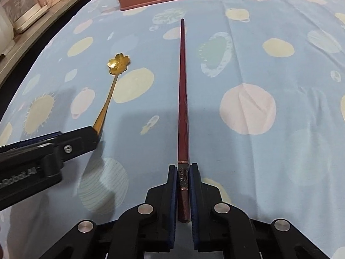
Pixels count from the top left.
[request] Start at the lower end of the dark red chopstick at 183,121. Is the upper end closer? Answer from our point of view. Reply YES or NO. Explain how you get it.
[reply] Ends: upper 182,19; lower 183,223
Axis, lower to upper (right, down, forward): (0.03, -0.84, 0.55)
Result: NO
